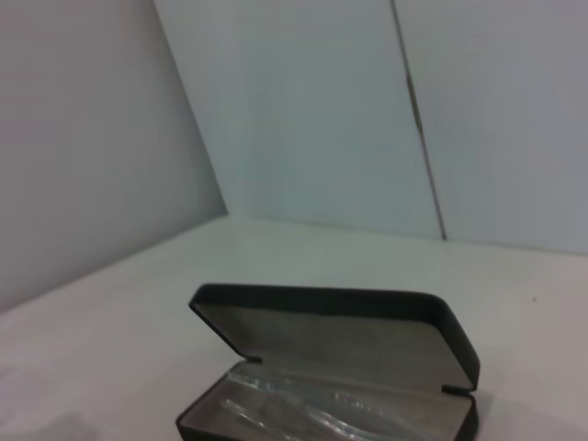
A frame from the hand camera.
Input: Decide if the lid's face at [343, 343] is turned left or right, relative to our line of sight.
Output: left
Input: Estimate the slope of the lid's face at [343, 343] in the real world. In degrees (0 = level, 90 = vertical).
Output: 62°
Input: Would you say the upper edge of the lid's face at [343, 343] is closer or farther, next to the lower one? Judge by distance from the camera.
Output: closer
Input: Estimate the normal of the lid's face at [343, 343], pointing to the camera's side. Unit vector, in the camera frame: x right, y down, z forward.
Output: [-0.38, 0.76, -0.53]
